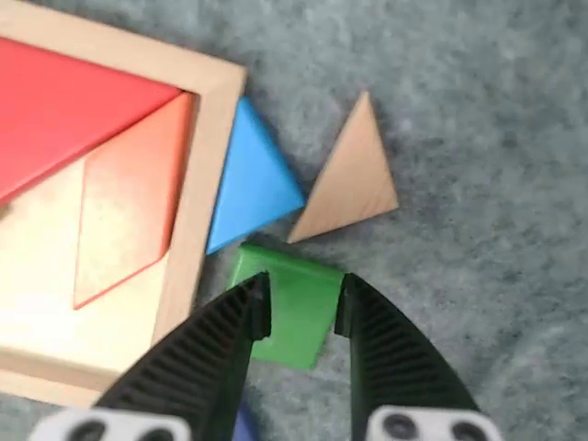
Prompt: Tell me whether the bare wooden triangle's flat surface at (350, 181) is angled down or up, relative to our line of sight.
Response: Down.

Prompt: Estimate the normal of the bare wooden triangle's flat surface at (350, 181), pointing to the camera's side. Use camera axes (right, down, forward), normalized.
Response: [-0.02, 0.29, -0.96]

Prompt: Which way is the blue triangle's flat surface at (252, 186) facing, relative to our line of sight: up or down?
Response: Down.

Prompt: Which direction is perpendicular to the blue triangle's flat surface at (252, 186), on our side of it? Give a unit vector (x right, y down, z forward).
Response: [-0.02, 0.31, -0.95]

